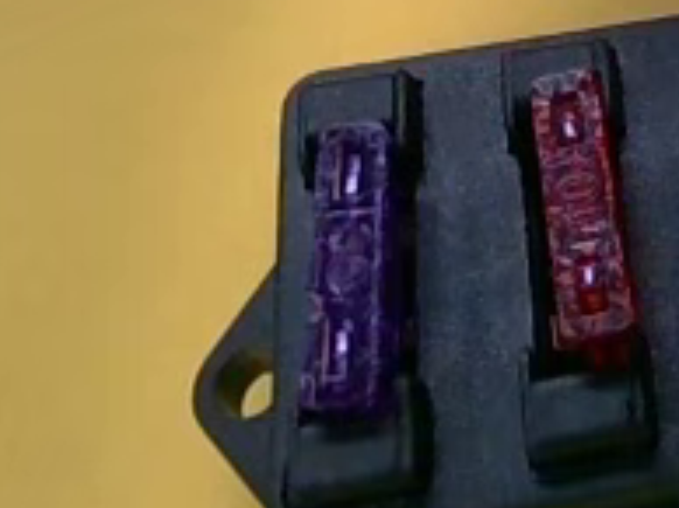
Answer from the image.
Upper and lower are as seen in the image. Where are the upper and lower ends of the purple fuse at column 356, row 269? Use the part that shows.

column 358, row 125 and column 354, row 420

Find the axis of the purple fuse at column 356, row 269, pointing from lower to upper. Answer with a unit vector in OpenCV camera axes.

(-0.03, -0.91, 0.41)

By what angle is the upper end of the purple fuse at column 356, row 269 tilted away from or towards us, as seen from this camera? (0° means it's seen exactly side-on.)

24° away

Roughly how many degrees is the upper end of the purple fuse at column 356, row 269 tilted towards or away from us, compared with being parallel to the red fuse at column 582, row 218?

1° away

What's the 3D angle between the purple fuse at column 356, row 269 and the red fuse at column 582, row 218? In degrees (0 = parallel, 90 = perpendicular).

2°

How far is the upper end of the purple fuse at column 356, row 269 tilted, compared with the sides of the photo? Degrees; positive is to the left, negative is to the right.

-1

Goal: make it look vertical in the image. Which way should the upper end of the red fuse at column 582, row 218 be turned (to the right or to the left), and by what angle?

Turn it 8° right

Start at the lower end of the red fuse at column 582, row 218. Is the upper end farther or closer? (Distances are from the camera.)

Farther

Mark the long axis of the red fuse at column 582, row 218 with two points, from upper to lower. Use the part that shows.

column 562, row 72 and column 603, row 370

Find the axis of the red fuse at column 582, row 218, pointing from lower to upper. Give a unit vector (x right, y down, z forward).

(-0.07, -0.91, 0.40)

